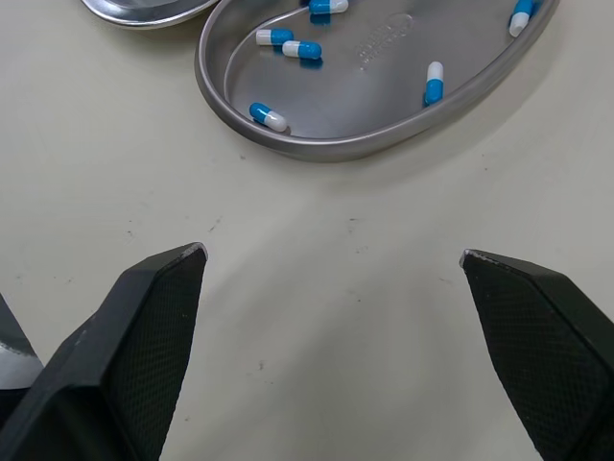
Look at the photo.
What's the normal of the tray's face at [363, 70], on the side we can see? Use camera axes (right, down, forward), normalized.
(-0.12, -0.32, -0.94)
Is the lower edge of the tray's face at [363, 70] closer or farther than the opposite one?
Closer
